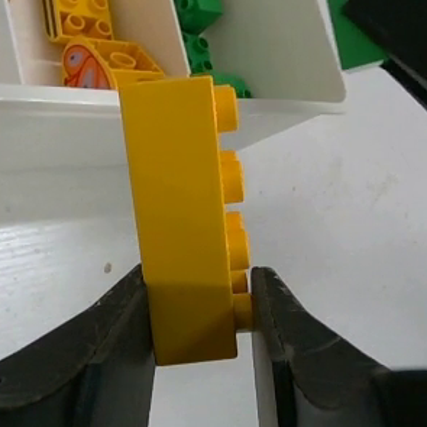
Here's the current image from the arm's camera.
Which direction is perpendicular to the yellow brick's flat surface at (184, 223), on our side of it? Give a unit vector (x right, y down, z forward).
[-0.02, 0.26, -0.96]
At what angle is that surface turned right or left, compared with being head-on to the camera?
left by 4 deg
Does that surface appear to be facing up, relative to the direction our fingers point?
yep
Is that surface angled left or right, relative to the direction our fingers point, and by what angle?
right by 1 deg
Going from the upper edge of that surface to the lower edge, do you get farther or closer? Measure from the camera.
farther
